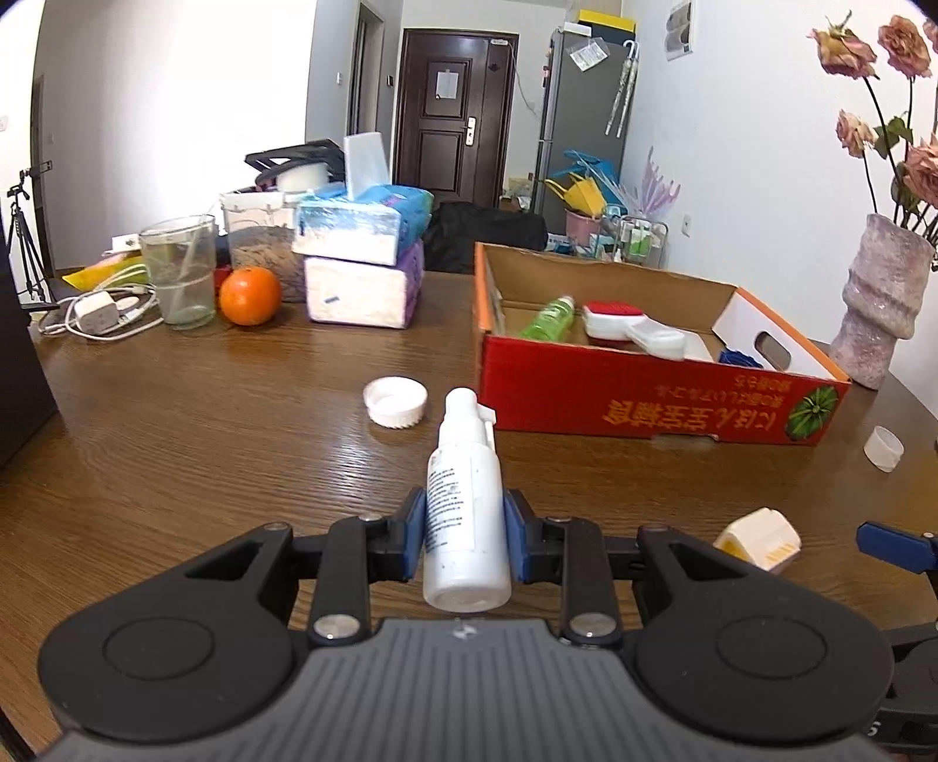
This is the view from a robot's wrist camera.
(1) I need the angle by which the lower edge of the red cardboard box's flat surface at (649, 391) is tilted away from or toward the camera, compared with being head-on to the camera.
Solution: away by 39 deg
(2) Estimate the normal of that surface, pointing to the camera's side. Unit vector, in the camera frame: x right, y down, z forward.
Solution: (-0.01, 0.58, -0.81)
